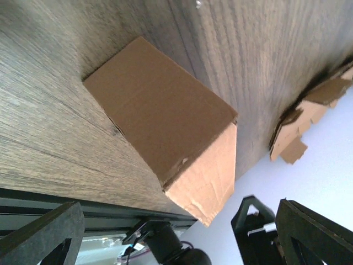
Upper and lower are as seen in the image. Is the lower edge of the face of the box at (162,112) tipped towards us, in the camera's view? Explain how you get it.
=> Normal (right, down, forward): x=-0.23, y=-0.42, z=-0.88
Result: yes
